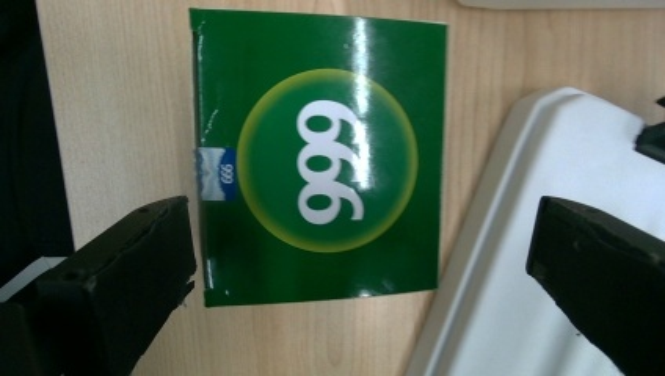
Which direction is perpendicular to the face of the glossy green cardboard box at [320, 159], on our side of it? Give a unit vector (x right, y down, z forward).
x=0.16, y=0.12, z=-0.98
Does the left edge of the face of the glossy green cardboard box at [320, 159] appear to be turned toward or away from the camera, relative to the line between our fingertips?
Toward
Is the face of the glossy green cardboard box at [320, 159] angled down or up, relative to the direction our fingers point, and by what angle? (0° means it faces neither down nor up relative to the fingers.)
11 deg up
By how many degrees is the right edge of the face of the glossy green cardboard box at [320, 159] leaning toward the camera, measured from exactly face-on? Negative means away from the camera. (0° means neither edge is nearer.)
-7
